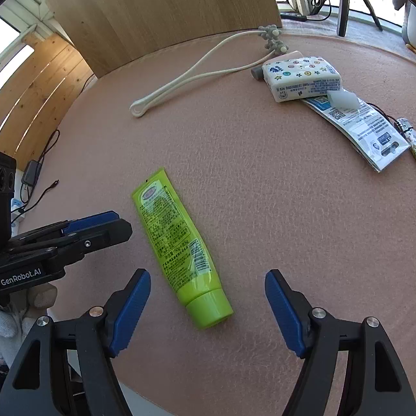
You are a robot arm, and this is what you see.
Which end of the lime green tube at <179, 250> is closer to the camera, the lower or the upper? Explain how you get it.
Ends: lower <215, 324>; upper <147, 174>
Axis, upper to lower (right, down, forward): (0.44, 0.70, -0.56)
Result: the lower end
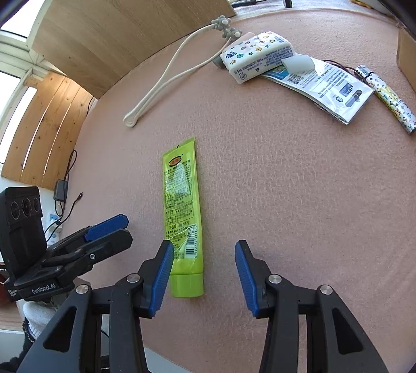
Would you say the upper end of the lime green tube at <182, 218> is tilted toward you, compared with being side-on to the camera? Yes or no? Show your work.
Ends: upper <176, 138>; lower <192, 297>
Axis, lower to upper (right, down, forward): (-0.15, -0.86, 0.49)
Result: no
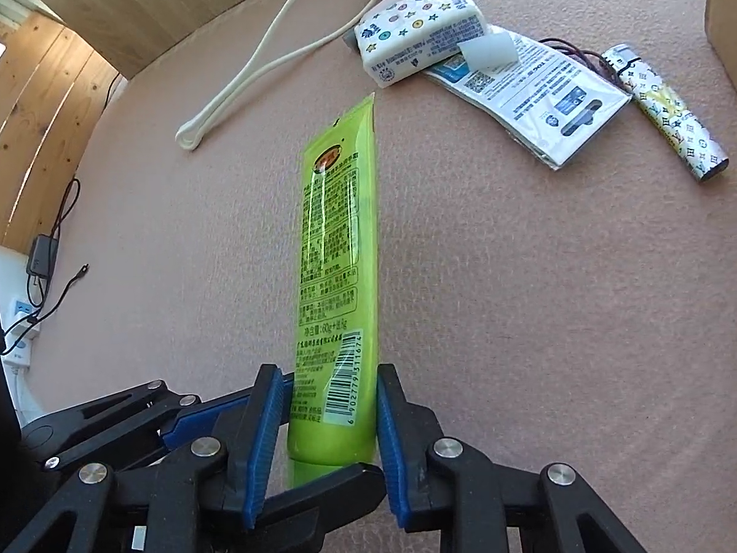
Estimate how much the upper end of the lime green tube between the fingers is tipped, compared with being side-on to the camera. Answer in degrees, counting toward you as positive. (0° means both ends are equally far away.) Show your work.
Ends: upper <340, 92>; lower <328, 487>
Axis, lower to upper (right, down, forward): (0.00, -0.94, 0.33)
Result: -23
